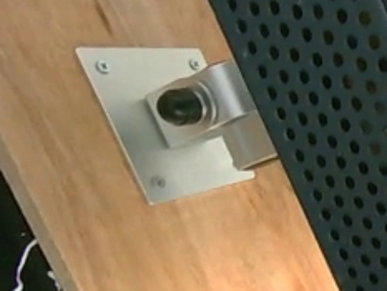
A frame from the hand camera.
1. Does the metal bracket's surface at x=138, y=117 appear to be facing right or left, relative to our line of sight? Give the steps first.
Normal (right, down, forward): [0.63, -0.35, -0.69]
Result: Right.
